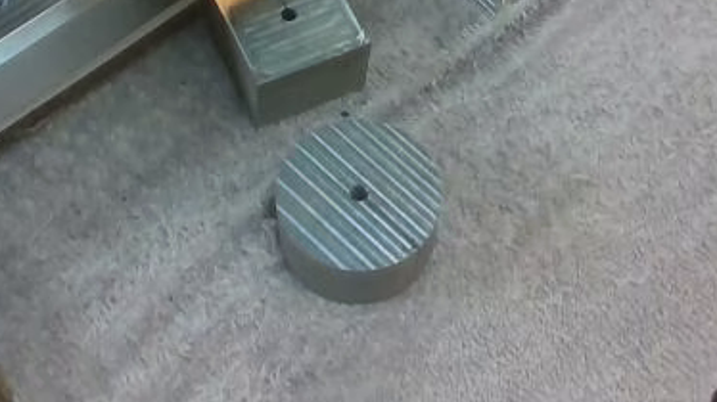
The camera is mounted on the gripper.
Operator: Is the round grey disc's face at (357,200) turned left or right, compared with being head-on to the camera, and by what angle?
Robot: right by 2°
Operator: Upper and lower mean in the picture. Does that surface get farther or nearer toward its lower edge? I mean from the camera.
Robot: nearer
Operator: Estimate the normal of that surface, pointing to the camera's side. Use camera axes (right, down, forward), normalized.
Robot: x=0.04, y=-0.38, z=-0.92
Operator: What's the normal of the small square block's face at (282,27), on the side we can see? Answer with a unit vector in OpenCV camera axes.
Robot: x=0.04, y=-0.39, z=-0.92
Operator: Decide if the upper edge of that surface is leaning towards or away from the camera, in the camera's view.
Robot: away
